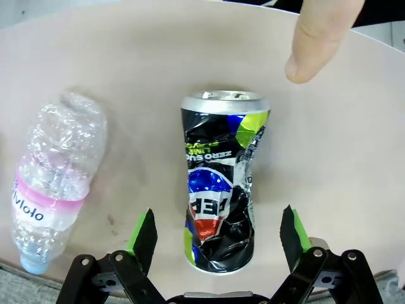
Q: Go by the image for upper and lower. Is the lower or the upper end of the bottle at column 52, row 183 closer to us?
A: The upper end
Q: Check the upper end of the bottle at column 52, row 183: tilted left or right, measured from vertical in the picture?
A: Right
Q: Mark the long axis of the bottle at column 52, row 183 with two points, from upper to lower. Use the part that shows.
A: column 86, row 97 and column 33, row 274
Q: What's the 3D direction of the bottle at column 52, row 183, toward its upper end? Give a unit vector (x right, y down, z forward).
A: [0.51, -0.85, -0.15]
